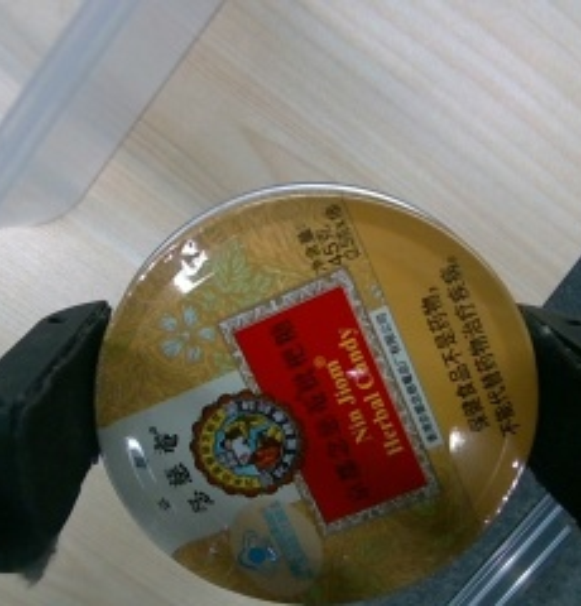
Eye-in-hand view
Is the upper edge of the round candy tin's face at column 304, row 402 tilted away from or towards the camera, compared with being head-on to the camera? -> Towards.
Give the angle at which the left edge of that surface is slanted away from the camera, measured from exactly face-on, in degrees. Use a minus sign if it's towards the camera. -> -4
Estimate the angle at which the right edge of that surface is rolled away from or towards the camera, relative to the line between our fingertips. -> 1 degree towards.
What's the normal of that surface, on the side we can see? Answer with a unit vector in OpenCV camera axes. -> (0.04, 0.20, -0.98)
